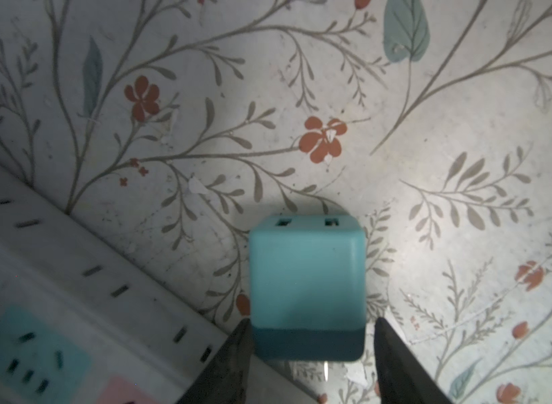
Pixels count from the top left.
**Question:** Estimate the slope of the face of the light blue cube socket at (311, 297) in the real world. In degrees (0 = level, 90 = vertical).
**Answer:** 3°

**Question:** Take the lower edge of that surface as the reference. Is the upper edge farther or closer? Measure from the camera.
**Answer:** closer

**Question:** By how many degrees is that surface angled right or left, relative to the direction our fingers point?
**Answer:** 4° left

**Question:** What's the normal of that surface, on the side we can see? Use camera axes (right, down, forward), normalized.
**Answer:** (-0.22, 0.13, -0.97)

